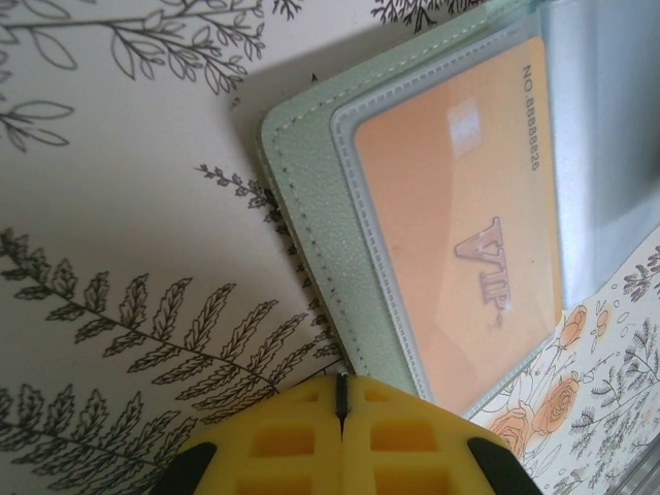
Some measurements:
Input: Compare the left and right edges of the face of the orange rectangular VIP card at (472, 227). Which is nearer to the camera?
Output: the left edge
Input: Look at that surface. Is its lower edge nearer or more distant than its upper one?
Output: more distant
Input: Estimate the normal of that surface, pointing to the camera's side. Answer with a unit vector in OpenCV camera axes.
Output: [0.50, 0.25, -0.83]
